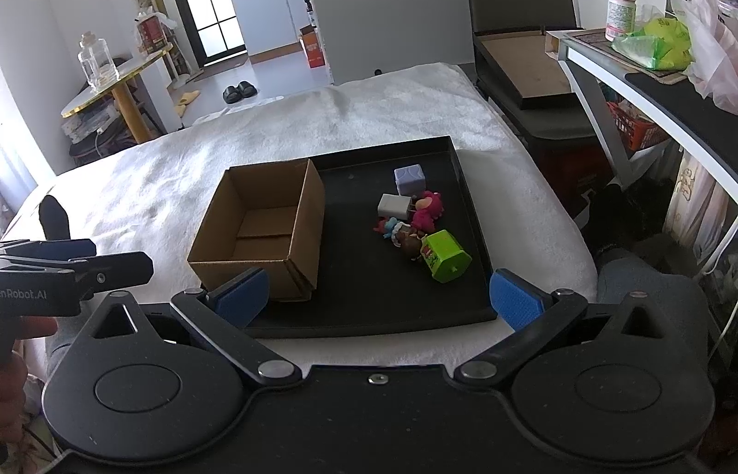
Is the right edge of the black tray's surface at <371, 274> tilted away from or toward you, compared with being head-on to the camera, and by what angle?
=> 12 deg toward me
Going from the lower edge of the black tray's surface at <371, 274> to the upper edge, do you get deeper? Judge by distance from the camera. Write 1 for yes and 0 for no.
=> 1
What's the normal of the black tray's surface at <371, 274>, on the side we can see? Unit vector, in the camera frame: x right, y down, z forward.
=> (-0.18, -0.63, -0.75)
